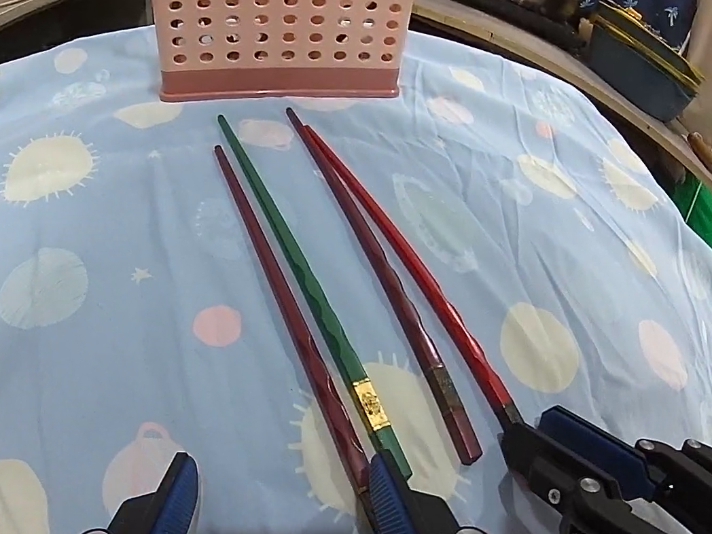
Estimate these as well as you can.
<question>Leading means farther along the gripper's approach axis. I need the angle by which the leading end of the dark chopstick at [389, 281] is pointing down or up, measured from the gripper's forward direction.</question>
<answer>46 degrees up</answer>
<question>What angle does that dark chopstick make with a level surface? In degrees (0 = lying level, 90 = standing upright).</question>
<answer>0 degrees</answer>
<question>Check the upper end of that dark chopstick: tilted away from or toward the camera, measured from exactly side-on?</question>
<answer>away</answer>
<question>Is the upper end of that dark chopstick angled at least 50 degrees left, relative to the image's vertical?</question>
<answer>no</answer>
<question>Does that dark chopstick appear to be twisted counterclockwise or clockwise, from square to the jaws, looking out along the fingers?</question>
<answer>counterclockwise</answer>
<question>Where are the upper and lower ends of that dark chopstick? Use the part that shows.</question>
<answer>[287, 108] and [474, 462]</answer>
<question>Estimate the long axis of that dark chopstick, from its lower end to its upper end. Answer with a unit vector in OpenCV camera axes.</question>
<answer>[-0.37, -0.74, 0.56]</answer>
